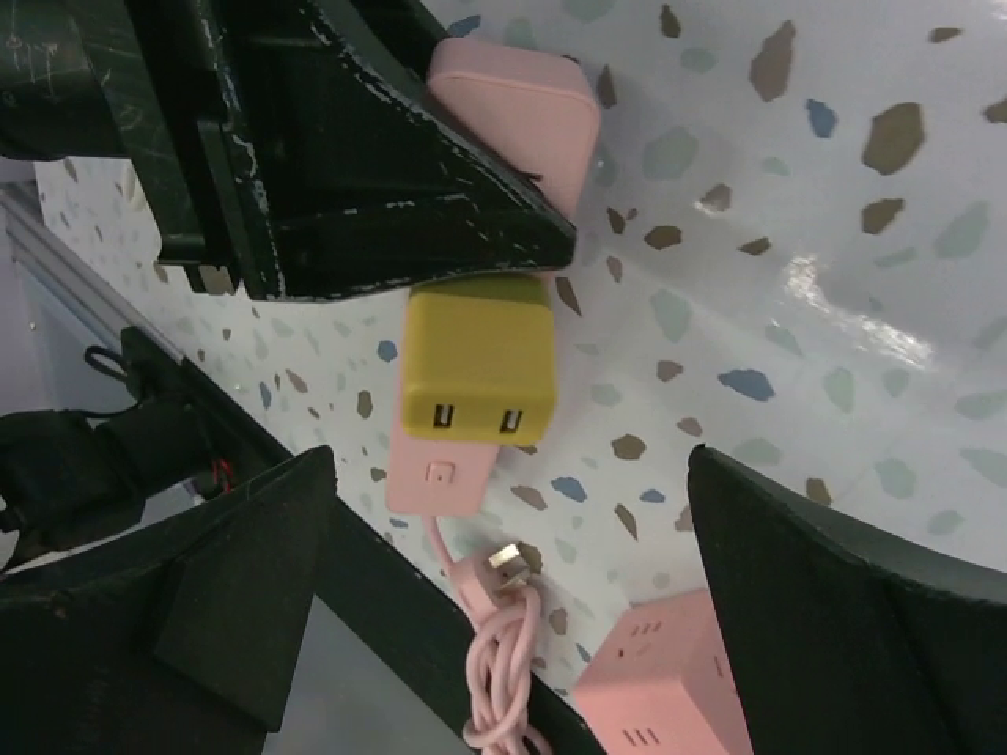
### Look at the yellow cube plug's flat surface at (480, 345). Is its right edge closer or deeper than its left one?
deeper

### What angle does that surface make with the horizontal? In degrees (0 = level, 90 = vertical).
70 degrees

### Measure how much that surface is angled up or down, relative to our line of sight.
up by 35 degrees

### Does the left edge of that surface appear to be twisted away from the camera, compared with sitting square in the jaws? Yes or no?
no

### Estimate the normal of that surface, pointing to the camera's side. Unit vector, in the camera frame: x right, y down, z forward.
[0.16, -0.53, -0.83]

